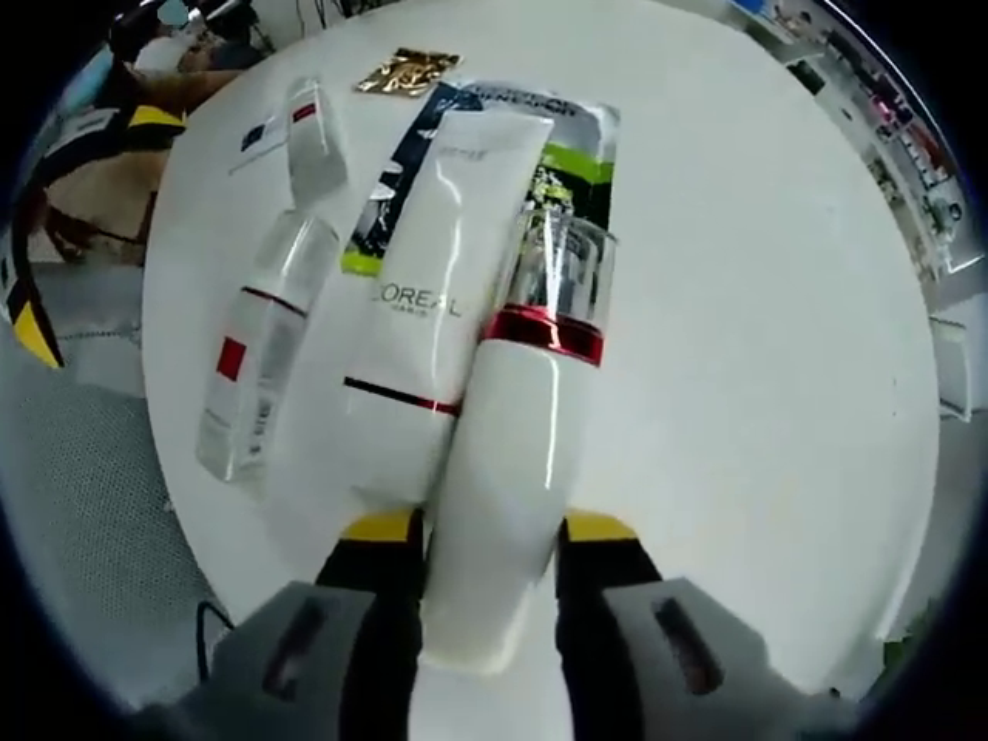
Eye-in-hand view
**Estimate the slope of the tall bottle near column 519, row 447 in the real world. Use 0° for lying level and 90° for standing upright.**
1°

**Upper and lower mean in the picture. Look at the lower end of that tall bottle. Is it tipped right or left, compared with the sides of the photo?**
Left

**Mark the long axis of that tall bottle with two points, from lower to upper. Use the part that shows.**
column 444, row 667 and column 577, row 217

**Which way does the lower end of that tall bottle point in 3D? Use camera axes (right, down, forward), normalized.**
x=-0.28, y=0.95, z=-0.13

